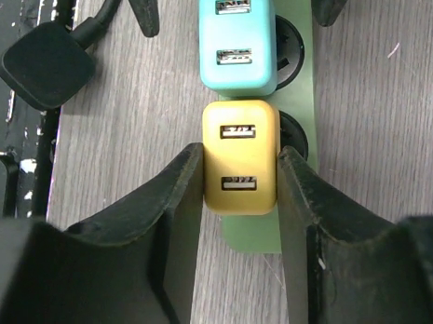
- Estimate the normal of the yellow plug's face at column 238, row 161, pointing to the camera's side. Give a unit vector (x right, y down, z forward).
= (-0.13, 0.09, -0.99)
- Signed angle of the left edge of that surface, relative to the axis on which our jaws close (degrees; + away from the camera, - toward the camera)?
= 4
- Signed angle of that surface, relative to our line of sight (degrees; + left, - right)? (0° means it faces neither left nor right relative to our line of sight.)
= 4
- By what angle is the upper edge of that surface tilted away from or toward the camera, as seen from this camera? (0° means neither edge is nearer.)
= 5° toward
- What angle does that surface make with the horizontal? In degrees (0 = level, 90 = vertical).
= 2°
